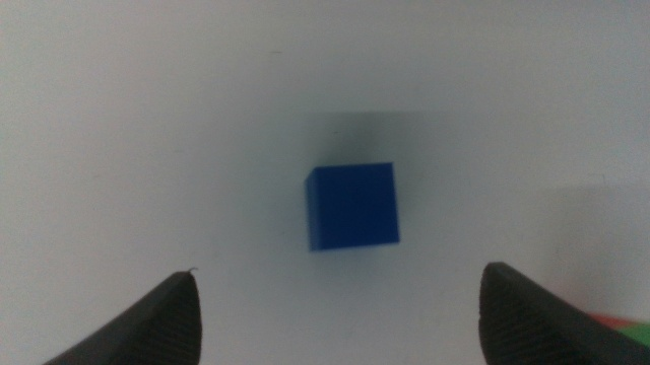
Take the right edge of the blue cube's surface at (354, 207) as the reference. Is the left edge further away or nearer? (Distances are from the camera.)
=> Nearer
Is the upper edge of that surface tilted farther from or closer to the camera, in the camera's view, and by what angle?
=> Farther by 6°
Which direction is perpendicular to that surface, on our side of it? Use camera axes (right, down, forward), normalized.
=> [0.15, -0.15, -0.98]
